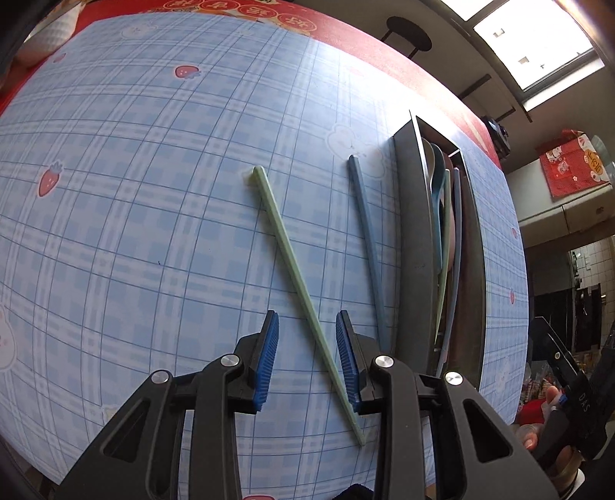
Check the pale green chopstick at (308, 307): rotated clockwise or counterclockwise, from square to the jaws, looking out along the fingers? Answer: counterclockwise
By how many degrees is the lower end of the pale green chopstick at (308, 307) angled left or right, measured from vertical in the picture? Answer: right by 21 degrees
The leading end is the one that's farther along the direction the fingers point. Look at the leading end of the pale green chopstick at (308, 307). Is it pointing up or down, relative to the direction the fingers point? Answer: up
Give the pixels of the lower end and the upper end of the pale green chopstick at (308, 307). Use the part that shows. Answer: (363, 445) and (256, 165)
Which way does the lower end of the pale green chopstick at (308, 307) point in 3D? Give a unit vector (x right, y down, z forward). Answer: [0.35, 0.93, -0.09]
